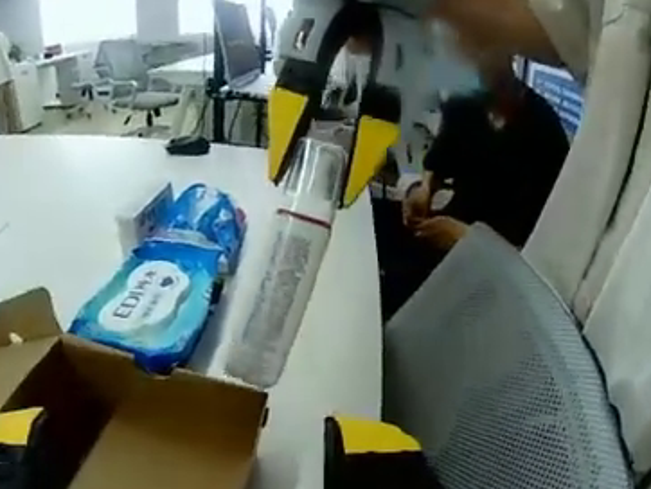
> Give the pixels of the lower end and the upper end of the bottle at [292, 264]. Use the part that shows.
[252, 385] and [324, 141]
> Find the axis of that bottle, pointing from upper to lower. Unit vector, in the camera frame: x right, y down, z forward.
x=-0.27, y=0.96, z=-0.12
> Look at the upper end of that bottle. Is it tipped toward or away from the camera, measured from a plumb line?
away
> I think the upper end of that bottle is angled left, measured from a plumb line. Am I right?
no
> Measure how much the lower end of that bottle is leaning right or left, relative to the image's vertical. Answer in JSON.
{"direction": "left", "degrees": 17}
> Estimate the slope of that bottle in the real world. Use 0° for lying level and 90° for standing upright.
50°
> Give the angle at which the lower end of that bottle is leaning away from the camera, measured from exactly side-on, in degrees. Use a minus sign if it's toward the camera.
-3
